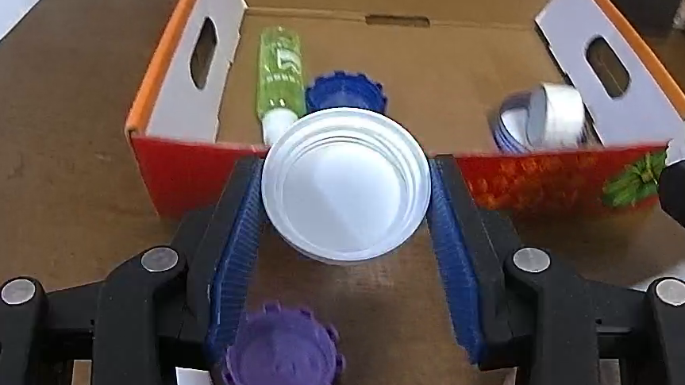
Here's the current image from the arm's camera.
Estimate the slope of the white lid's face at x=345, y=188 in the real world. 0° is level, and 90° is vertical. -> 21°
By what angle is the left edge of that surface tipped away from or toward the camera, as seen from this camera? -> Toward the camera by 5°
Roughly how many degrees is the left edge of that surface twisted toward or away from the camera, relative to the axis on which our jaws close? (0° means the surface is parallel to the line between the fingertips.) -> Toward the camera by 4°
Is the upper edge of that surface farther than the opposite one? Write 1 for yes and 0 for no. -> 1
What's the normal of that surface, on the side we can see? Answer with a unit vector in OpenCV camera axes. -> (0.07, -0.29, -0.95)
